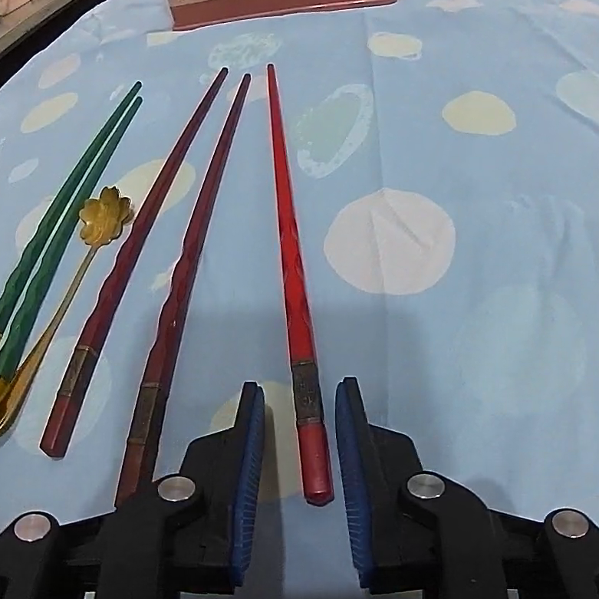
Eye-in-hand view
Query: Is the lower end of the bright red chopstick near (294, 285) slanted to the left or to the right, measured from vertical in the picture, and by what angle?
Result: Right by 6°
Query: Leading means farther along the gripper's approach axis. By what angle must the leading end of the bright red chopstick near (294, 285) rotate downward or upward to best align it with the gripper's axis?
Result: Turn it down by 35°
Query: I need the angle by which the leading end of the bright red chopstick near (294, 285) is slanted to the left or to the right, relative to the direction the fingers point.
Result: Left by 7°
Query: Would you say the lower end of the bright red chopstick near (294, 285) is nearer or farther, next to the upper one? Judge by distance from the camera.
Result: Nearer
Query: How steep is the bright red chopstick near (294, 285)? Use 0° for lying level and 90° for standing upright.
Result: 1°
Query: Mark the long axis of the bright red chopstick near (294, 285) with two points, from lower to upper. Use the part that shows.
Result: (319, 506) and (270, 64)
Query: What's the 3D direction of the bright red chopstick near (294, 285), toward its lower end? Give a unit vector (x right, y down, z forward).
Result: [0.09, 0.78, -0.62]
